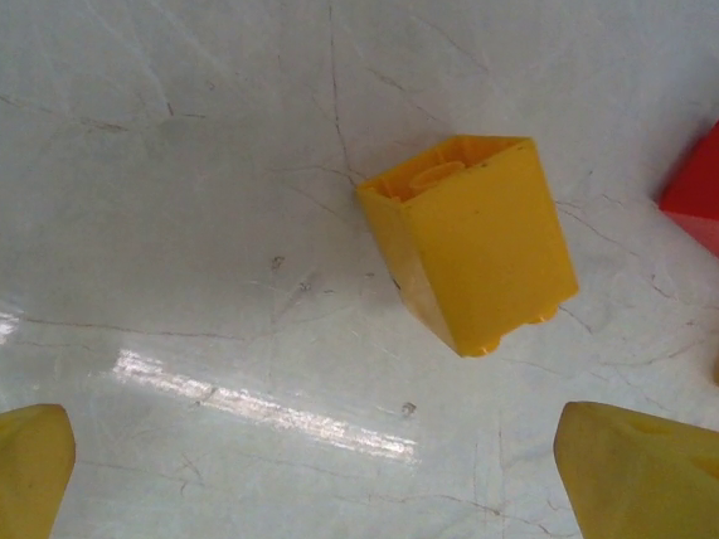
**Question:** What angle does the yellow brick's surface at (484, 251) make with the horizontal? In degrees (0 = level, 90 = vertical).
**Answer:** 2 degrees

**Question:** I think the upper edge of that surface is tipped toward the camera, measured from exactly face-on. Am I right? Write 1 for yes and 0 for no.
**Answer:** 1

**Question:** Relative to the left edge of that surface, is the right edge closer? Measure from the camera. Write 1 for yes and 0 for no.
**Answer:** 0

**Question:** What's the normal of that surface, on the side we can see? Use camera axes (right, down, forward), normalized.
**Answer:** (0.27, 0.27, -0.92)

